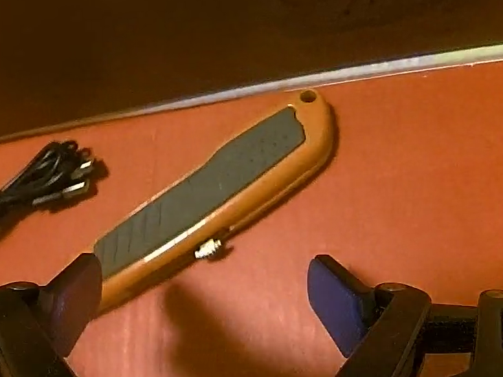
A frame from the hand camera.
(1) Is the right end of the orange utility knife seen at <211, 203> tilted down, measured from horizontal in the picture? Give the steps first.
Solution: Ends: right <333, 112>; left <86, 292>
Result: No.
